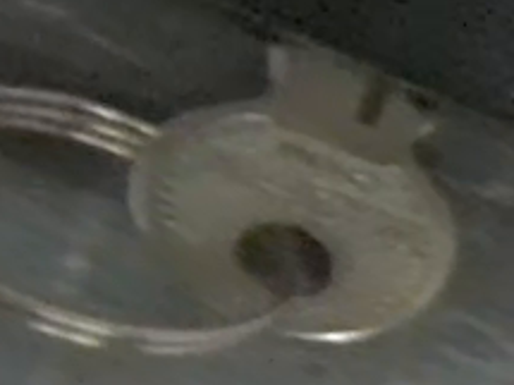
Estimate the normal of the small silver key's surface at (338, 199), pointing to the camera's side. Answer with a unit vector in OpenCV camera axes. [-0.06, -0.05, -1.00]
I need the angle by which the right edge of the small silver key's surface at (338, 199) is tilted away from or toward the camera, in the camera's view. toward the camera by 2 degrees
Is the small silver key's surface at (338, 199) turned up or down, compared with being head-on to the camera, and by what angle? up by 3 degrees
